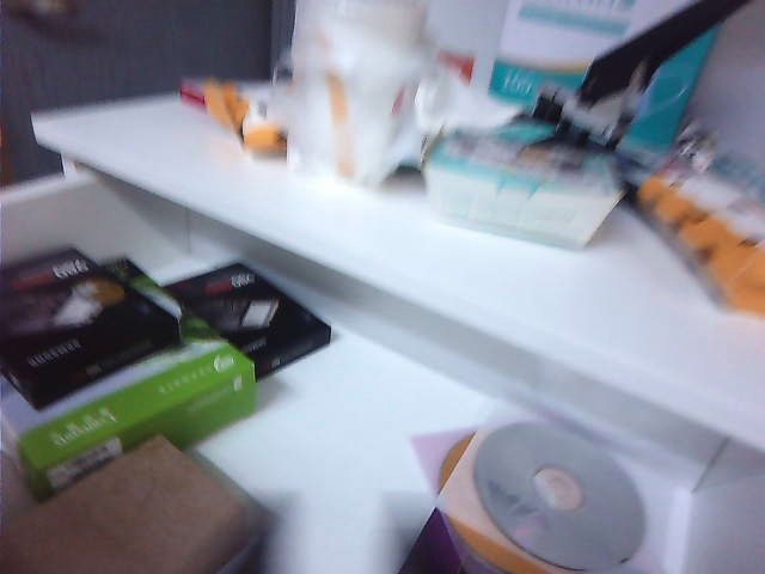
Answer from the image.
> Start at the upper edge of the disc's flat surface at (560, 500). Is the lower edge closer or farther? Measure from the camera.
Closer
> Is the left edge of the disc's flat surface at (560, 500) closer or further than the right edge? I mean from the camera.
Closer
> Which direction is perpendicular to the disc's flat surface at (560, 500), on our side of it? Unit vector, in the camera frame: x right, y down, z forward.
x=0.12, y=-0.83, z=-0.55
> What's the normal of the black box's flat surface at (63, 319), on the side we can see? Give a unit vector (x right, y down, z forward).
x=0.12, y=-0.83, z=-0.54
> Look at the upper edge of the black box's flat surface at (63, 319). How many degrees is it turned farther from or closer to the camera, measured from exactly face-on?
Farther by 54°
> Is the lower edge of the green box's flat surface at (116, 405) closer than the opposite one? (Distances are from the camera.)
Yes
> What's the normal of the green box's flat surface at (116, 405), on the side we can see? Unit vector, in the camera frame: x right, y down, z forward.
x=0.14, y=-0.82, z=-0.56
